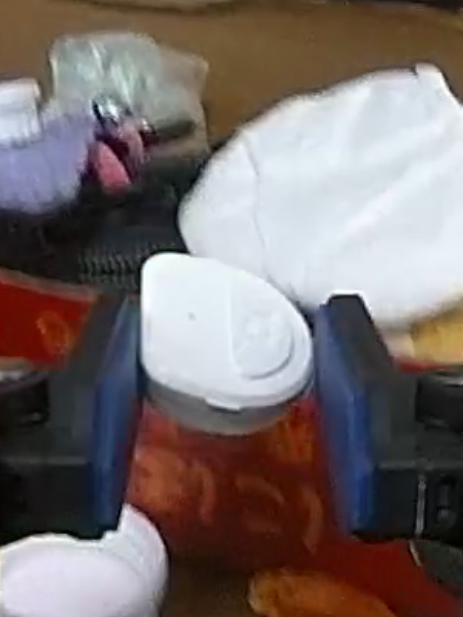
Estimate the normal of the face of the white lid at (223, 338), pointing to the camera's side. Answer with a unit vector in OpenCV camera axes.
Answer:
x=0.14, y=-0.70, z=-0.70
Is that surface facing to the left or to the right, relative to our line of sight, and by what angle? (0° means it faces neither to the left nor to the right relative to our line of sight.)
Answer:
Right by 11 deg.
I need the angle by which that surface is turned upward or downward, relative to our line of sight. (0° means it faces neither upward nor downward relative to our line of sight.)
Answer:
Up by 43 deg.
